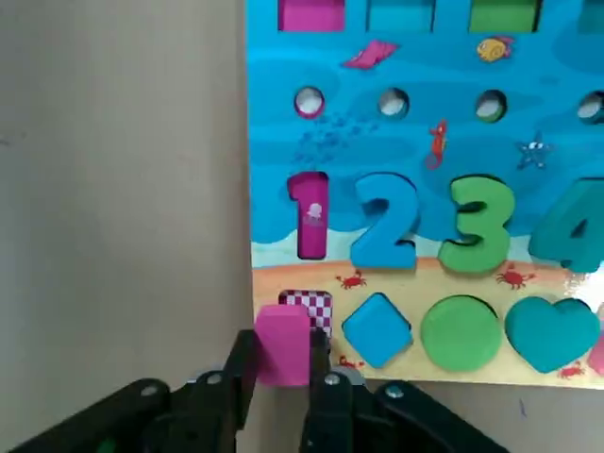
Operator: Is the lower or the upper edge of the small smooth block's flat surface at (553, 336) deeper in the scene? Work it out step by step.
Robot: Normal (right, down, forward): [-0.10, 0.22, -0.97]
Result: lower
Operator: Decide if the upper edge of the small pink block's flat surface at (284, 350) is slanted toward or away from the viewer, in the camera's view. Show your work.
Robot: Normal (right, down, forward): [-0.01, 0.13, -0.99]
Result: toward
